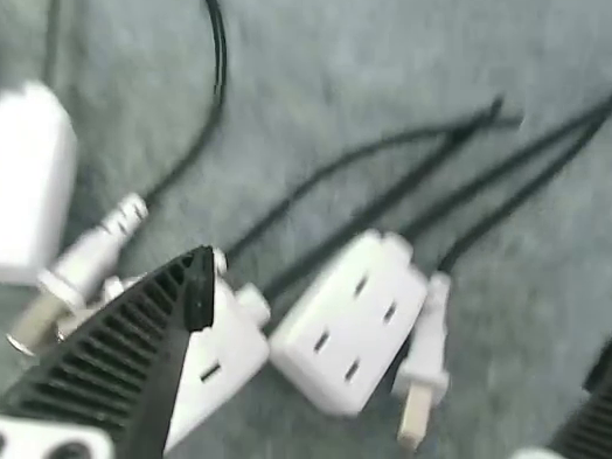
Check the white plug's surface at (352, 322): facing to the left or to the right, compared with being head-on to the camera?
Right.

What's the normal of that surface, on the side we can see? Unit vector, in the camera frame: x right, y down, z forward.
(0.33, -0.27, -0.91)

